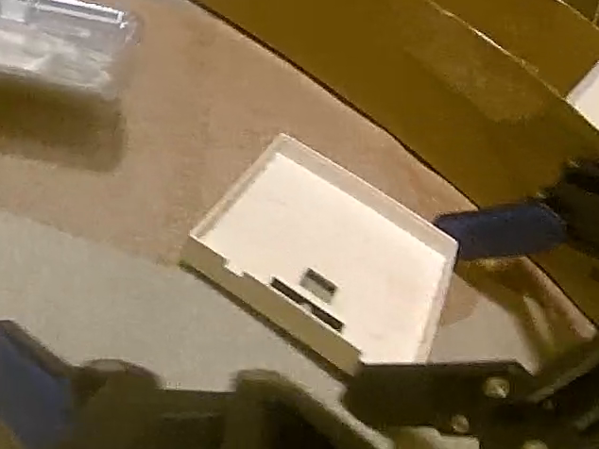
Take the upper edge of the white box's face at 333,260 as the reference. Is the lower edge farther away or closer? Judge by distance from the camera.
closer

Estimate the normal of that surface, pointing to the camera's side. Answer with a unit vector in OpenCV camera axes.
[0.41, -0.71, -0.57]

